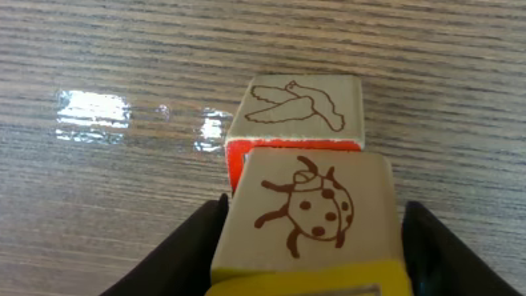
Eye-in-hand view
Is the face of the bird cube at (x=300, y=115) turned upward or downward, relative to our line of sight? up
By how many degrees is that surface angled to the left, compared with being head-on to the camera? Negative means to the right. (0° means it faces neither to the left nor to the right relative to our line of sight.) 4
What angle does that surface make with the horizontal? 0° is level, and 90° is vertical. 89°
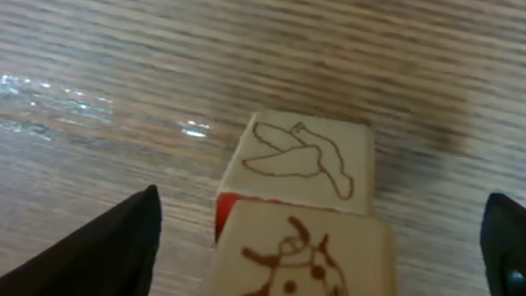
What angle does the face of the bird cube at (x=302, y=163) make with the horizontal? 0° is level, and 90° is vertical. 89°
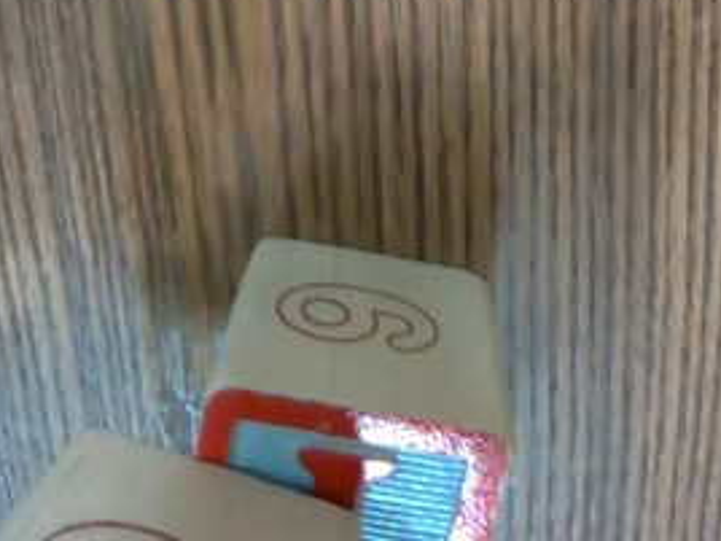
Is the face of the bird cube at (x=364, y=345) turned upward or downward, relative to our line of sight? up
